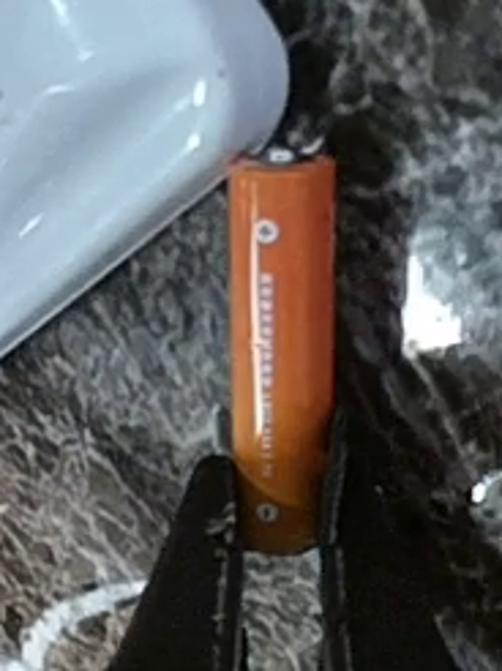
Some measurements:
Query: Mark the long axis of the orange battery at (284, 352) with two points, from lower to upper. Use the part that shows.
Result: (276, 552) and (290, 151)
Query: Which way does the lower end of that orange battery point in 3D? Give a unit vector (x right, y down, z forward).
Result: [-0.03, 0.94, 0.33]
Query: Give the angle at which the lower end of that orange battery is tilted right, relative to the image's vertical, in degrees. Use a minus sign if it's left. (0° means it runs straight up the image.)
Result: -2
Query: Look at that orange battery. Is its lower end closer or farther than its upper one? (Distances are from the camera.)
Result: farther
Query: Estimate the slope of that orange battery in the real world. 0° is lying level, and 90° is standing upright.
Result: 2°
